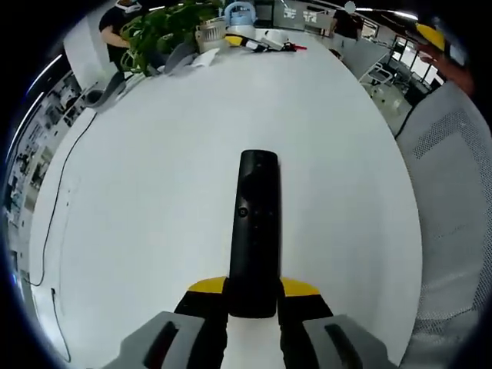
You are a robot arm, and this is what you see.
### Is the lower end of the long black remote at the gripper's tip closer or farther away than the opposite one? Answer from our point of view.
Closer

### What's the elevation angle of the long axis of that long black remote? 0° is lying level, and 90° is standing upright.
1 degree

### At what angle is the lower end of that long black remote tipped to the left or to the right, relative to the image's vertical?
4 degrees to the left

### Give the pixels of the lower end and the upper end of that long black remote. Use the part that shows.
(250,318) and (261,150)

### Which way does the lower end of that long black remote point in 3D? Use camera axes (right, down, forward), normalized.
[-0.09, 0.87, -0.49]

